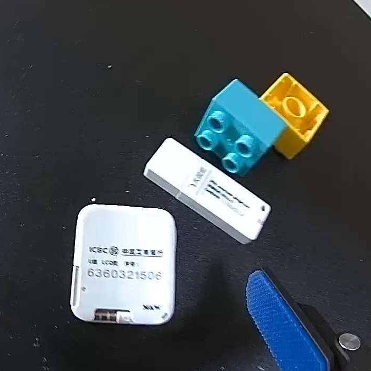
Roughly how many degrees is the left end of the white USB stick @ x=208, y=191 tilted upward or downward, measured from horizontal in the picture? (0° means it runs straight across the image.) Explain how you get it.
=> Ends: left x=155, y=152; right x=261, y=231
Result: 37° upward.
